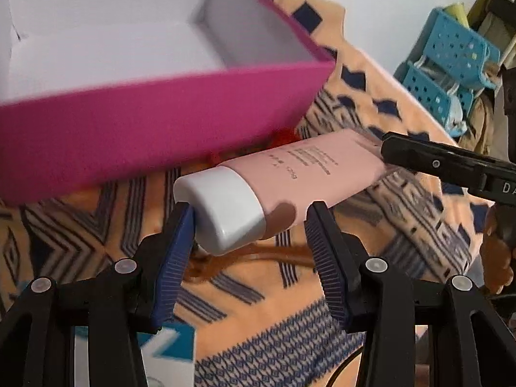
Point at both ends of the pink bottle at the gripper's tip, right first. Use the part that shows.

379,144 and 183,225

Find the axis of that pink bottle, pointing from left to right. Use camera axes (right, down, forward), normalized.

(0.75, -0.29, 0.59)

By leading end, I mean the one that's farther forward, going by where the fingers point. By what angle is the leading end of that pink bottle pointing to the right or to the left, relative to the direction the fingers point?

51 deg right

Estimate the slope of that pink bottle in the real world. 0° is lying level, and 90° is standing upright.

4 deg

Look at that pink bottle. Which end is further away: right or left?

right

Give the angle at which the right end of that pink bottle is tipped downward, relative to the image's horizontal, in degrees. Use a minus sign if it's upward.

-22

